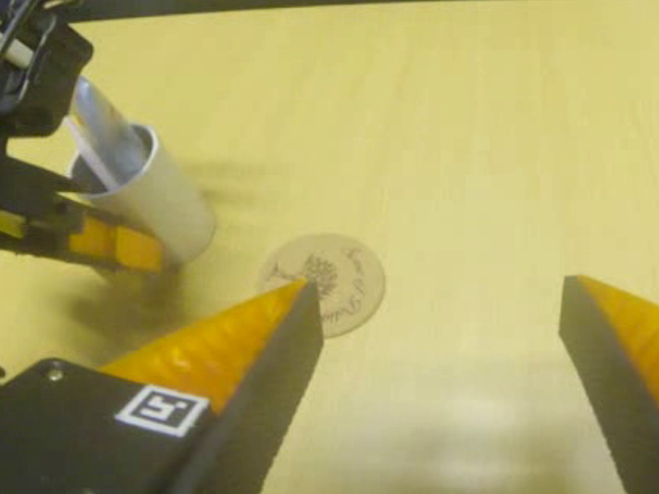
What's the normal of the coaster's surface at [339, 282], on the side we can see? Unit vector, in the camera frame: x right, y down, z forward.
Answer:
(-0.23, -0.55, -0.80)
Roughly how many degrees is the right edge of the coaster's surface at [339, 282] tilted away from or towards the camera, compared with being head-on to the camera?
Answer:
15° towards the camera.
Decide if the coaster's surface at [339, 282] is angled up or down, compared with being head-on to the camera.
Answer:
Up.
